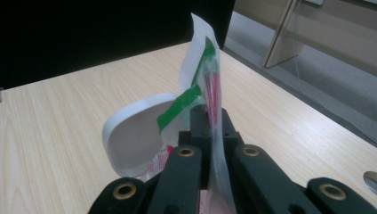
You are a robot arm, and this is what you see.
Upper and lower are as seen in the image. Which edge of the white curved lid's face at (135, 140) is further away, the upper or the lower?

lower

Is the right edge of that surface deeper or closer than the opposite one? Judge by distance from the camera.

deeper

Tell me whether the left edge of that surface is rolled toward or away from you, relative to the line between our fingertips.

toward

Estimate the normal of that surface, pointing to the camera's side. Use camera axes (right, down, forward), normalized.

(0.61, 0.57, -0.55)

